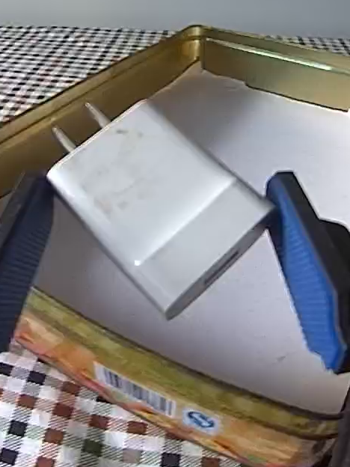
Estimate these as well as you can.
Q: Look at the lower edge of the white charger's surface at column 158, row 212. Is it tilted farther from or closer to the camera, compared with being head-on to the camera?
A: closer to the camera
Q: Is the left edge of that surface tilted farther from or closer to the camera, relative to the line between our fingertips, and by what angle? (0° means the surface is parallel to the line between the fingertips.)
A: 8° farther from the camera
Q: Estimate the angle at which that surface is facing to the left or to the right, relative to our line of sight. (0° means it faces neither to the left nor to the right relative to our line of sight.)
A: 8° to the left
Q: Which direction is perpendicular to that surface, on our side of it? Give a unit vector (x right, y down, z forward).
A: x=-0.09, y=-0.33, z=-0.94
